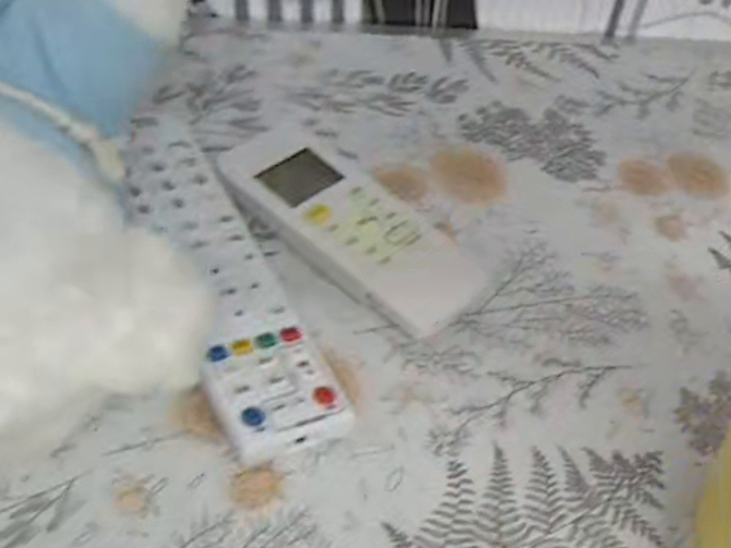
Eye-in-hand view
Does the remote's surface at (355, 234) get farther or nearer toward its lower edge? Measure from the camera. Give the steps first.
Normal (right, down, forward): [0.09, -0.71, -0.70]
Result: nearer
